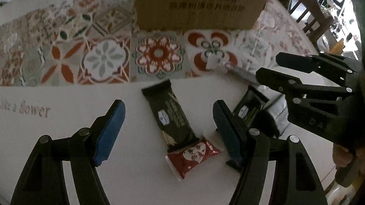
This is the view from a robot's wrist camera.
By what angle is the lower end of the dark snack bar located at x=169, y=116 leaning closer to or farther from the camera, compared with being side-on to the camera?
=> 15° closer
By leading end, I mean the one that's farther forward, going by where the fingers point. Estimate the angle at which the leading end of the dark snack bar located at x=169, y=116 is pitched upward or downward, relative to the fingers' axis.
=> 39° up
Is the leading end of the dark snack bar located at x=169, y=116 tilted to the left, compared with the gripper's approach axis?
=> yep
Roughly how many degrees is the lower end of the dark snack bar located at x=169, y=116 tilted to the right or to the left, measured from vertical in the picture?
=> 24° right
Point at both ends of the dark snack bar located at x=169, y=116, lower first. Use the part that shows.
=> x=184, y=148 and x=155, y=83
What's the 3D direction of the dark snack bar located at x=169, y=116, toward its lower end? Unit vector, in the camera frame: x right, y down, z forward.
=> [0.43, 0.86, -0.29]
